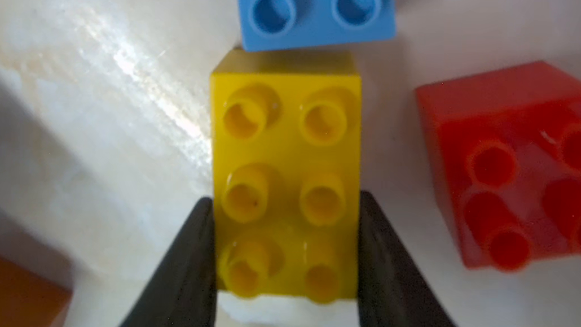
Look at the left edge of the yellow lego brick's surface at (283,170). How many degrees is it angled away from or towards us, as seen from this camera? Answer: Away from us by 4 deg
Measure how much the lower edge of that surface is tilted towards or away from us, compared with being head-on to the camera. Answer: Away from us by 25 deg
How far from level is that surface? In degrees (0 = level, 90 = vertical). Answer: 4 deg
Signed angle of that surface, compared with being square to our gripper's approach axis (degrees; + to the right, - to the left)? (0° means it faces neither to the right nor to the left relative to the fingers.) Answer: -3
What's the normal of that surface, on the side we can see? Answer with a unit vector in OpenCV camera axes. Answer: x=-0.05, y=0.41, z=-0.91
